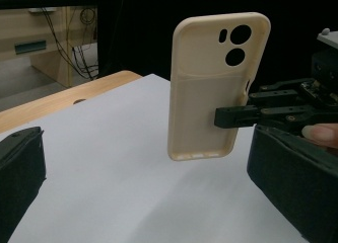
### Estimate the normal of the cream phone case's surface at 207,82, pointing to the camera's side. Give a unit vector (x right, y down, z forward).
(0.21, 0.58, -0.78)

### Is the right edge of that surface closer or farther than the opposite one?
farther

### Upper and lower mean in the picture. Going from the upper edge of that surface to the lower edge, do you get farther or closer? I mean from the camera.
farther

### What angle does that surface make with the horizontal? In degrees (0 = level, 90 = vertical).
89 deg

